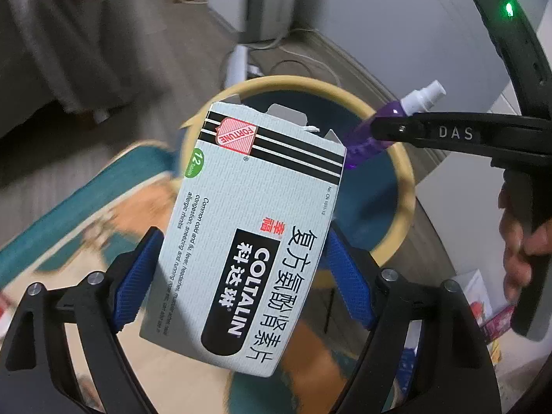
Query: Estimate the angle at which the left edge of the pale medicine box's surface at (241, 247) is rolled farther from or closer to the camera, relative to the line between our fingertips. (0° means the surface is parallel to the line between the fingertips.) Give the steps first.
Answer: Normal (right, down, forward): x=0.19, y=-0.09, z=-0.98
Line between the fingertips: x=0.99, y=-0.01, z=0.14
Result: 3 degrees closer
